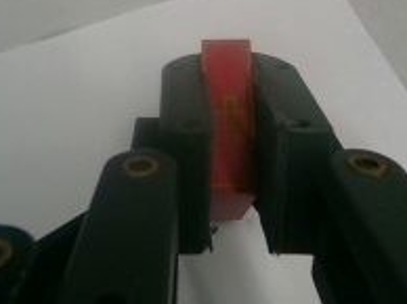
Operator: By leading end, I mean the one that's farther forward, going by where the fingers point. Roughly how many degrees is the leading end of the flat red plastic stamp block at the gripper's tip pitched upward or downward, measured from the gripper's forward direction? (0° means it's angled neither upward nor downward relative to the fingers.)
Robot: Upward by 42 degrees
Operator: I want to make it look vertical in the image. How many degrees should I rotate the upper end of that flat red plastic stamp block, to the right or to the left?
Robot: Turn it to the right by 2 degrees
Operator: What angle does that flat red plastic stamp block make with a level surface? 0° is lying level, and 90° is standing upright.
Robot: 5 degrees
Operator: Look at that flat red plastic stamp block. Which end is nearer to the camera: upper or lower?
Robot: The lower end
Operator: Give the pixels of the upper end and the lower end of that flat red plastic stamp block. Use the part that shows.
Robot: 228,40 and 235,219
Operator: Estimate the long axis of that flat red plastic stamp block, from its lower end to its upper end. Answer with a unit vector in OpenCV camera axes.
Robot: (0.00, -0.94, 0.33)
